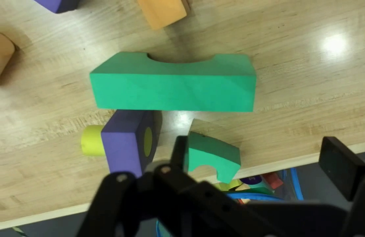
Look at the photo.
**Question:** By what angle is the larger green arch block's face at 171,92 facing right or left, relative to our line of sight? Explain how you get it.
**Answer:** Normal (right, down, forward): x=-0.14, y=0.49, z=-0.86
Result: 11 degrees left.

